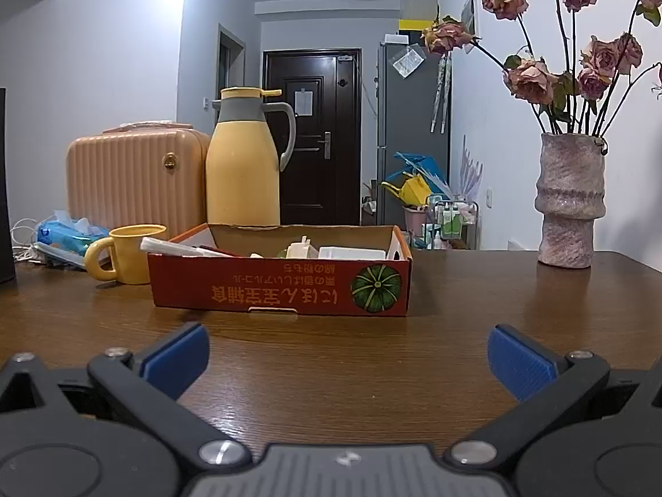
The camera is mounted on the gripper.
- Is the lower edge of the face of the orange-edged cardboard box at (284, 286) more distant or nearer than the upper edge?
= More distant.
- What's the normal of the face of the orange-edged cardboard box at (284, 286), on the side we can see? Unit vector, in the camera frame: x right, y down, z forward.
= [-0.07, 0.28, -0.96]
